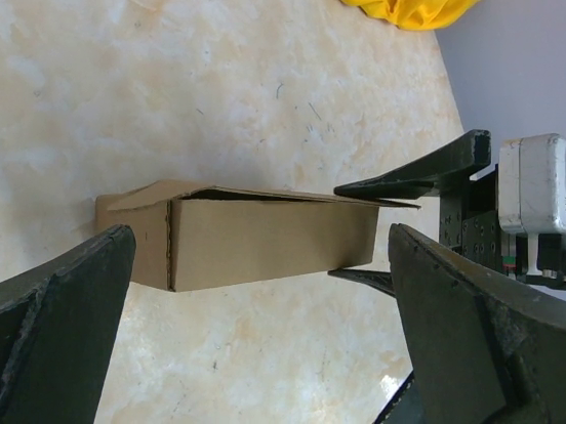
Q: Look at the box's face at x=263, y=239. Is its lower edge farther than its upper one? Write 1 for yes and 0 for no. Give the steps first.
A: Normal (right, down, forward): x=0.70, y=0.17, z=-0.70
Result: 1
